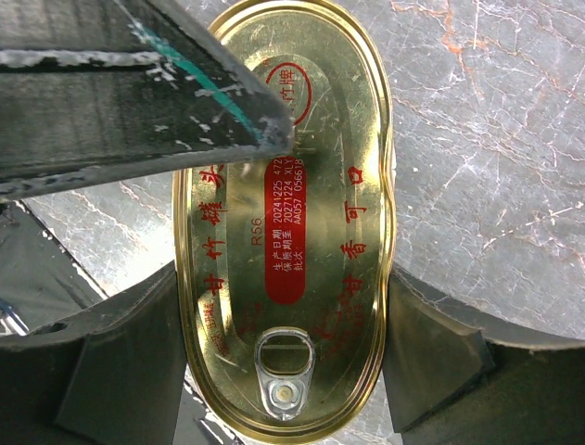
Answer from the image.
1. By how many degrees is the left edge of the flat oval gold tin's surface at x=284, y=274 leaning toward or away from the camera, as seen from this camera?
1° away.
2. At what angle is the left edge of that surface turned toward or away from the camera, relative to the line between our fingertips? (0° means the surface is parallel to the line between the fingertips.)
1° away.
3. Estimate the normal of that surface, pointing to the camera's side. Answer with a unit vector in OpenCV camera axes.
x=0.01, y=0.05, z=-1.00
